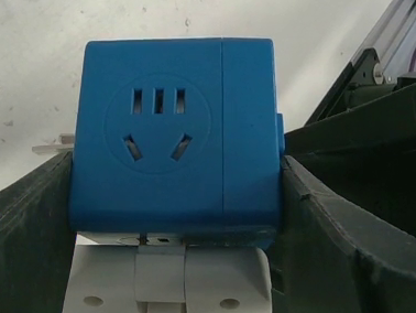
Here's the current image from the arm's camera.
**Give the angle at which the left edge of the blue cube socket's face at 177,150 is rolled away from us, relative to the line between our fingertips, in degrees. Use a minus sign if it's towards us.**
3

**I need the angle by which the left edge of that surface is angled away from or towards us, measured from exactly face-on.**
6 deg away

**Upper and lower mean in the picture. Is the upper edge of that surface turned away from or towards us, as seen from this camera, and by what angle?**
18 deg away

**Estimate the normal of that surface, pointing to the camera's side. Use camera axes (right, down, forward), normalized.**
(-0.04, -0.30, -0.95)

